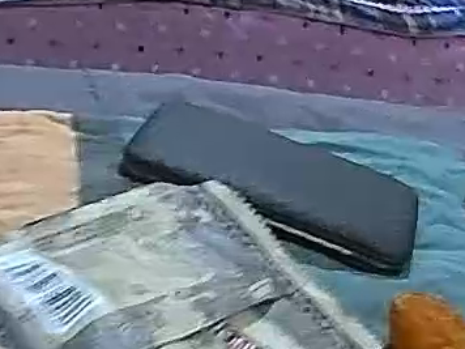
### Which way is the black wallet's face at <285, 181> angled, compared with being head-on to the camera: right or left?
right

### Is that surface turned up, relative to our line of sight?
yep

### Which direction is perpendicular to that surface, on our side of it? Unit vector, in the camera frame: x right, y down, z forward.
(0.24, -0.81, -0.54)

